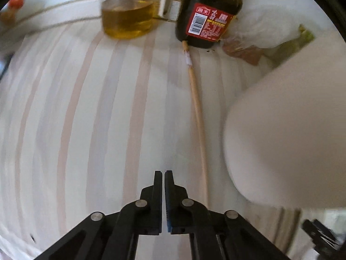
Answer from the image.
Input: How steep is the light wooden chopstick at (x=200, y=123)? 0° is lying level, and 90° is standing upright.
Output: 1°
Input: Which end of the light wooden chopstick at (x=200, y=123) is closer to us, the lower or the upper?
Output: Lower
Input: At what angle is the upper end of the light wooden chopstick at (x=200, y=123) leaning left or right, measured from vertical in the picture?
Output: 8° left
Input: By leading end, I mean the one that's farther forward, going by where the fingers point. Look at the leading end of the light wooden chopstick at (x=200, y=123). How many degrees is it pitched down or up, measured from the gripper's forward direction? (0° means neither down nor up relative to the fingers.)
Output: 64° up
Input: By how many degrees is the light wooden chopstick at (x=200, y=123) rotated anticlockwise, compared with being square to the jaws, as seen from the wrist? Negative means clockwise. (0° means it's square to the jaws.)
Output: 4
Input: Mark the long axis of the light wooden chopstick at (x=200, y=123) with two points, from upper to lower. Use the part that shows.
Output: (x=184, y=40) and (x=206, y=207)
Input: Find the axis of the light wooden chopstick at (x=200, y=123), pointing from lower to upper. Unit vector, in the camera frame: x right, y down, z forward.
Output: (-0.08, -0.97, 0.22)
